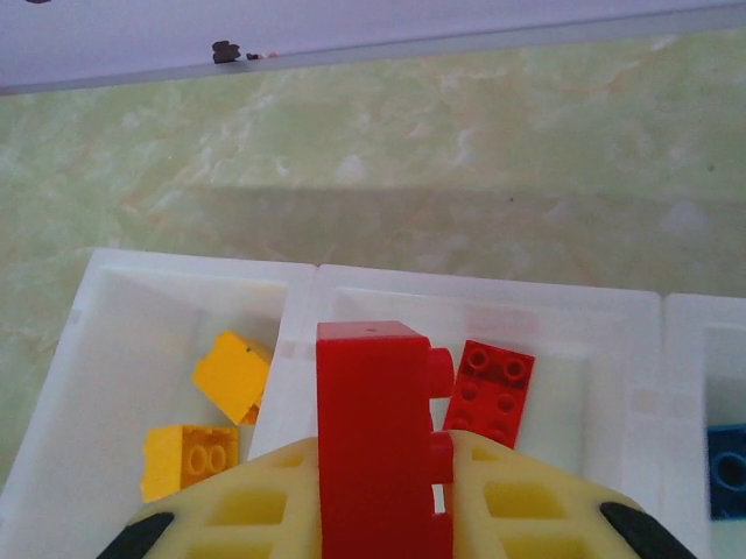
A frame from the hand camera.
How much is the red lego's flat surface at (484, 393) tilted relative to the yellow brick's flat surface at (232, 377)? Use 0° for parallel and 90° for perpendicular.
1 degree
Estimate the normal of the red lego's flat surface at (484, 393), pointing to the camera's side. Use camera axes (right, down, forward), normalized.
(-0.28, -0.32, -0.90)
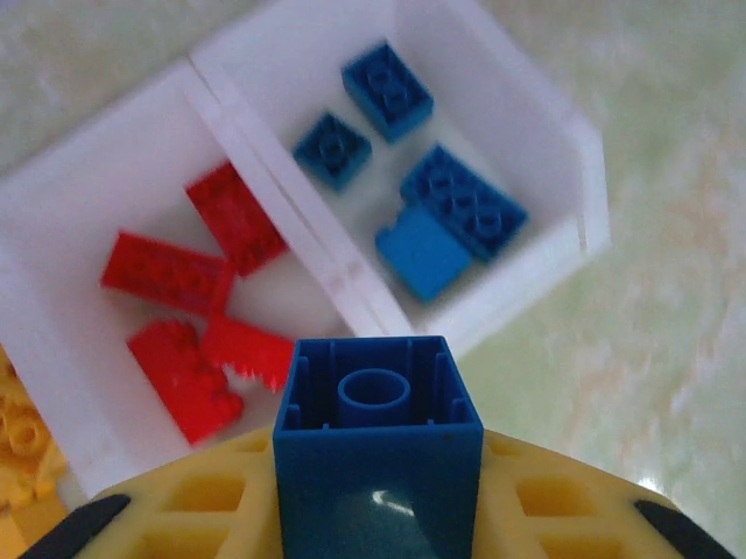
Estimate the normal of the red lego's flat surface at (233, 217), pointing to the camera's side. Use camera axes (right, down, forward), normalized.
(-0.04, -0.19, -0.98)
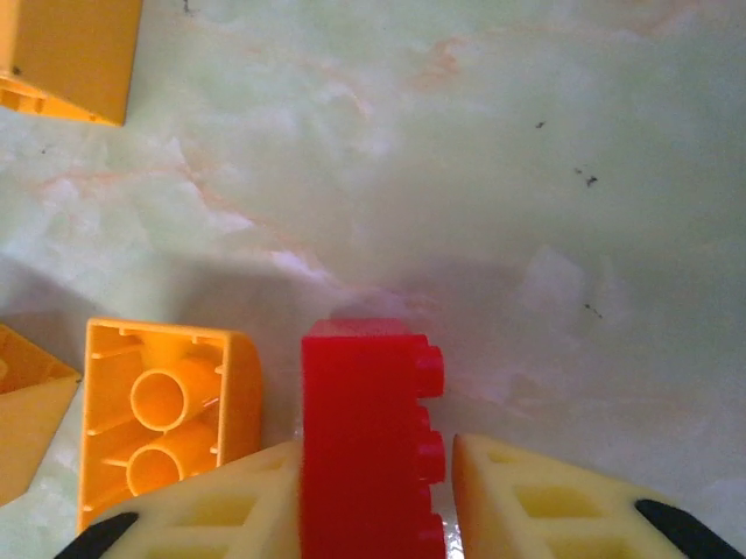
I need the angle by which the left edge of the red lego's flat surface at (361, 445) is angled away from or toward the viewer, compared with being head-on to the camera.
2 degrees away from the viewer
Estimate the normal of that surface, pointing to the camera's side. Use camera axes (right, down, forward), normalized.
(-0.01, -0.09, -1.00)
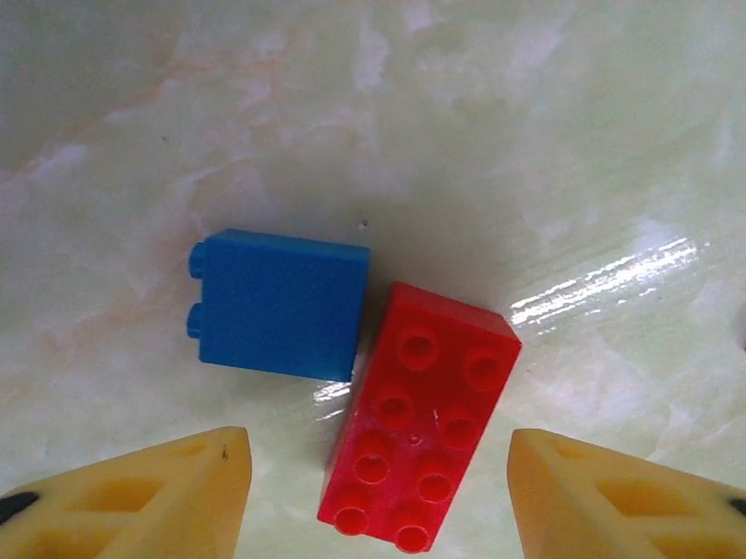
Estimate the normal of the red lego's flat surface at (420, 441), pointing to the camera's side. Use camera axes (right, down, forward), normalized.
(-0.06, 0.23, -0.97)
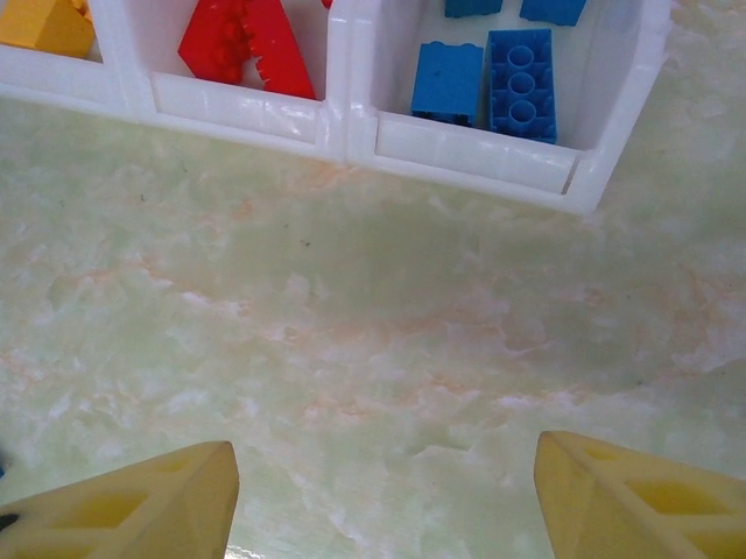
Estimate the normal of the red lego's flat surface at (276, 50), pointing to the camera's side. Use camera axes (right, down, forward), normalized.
(-0.18, -0.18, -0.97)
